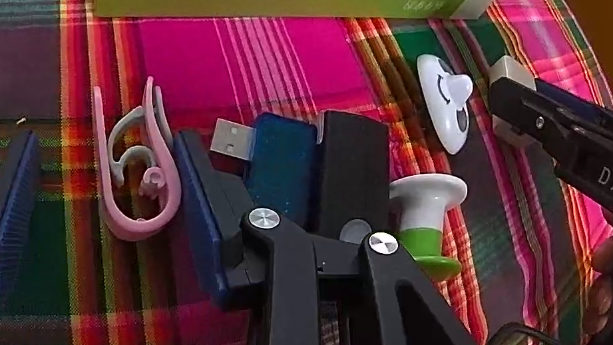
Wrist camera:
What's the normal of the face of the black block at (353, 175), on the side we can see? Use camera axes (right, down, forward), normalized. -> x=0.46, y=-0.30, z=-0.83
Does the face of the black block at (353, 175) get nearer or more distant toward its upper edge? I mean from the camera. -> More distant
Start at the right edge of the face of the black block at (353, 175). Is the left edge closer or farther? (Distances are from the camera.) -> Closer
